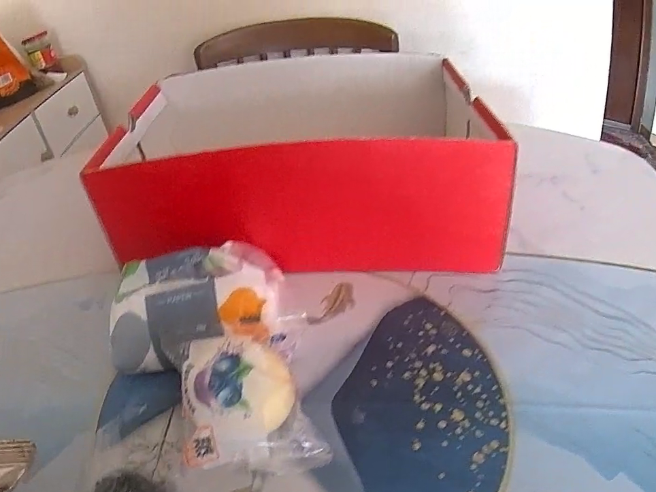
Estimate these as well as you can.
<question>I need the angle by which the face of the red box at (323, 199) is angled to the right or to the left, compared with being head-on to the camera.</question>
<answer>0 degrees.</answer>
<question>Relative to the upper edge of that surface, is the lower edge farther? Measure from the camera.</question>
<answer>Yes.</answer>
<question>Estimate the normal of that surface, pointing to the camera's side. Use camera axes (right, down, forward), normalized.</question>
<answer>(0.00, 0.62, -0.78)</answer>
